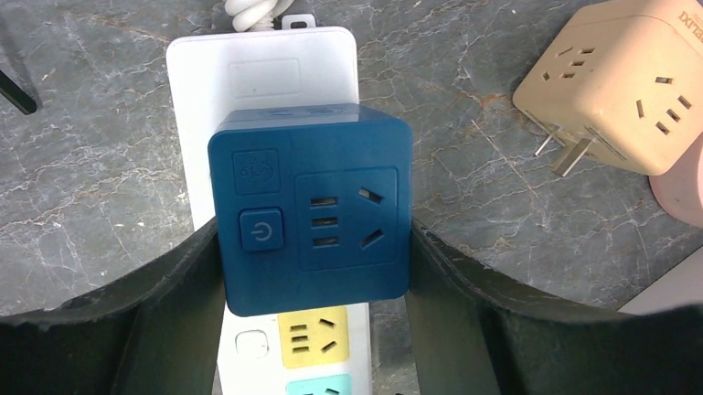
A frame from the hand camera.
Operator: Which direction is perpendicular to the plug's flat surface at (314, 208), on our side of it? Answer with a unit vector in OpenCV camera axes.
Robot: [0.17, 0.32, -0.93]
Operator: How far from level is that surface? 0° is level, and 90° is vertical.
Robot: 2 degrees.
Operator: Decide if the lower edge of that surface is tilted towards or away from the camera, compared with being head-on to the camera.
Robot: Away.
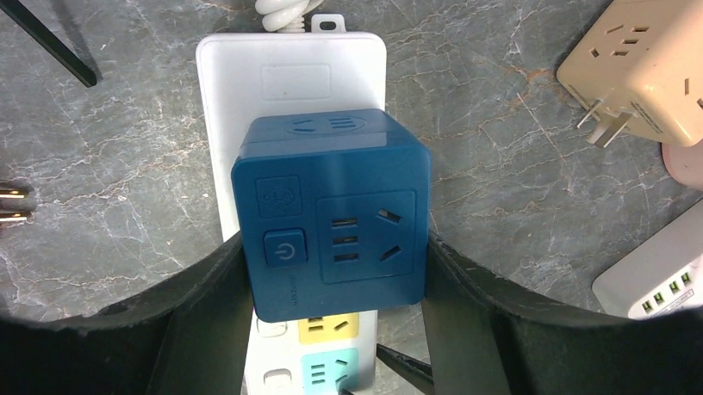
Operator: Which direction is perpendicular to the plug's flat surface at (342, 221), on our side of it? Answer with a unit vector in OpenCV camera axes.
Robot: [0.15, 0.39, -0.91]
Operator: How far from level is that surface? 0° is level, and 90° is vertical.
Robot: 3 degrees.
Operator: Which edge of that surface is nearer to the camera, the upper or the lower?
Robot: Upper.
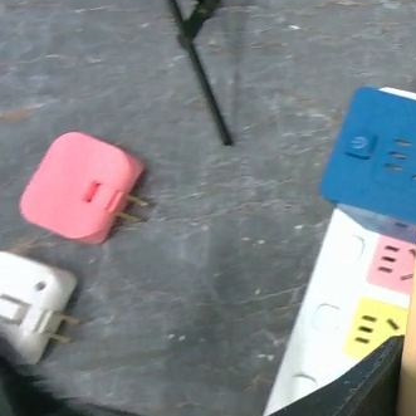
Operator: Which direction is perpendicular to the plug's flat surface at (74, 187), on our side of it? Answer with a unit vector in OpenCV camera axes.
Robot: [-0.52, -0.27, -0.81]
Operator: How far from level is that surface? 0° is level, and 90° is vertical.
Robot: 2 degrees.
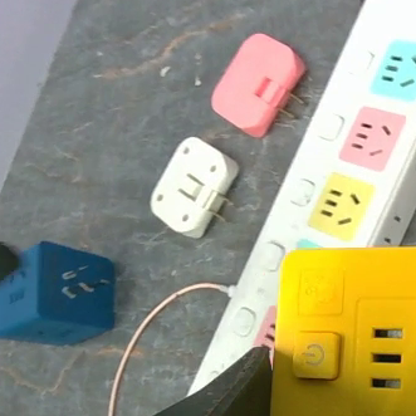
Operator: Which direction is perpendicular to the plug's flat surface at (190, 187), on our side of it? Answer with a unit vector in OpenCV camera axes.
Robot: [-0.68, -0.30, -0.66]
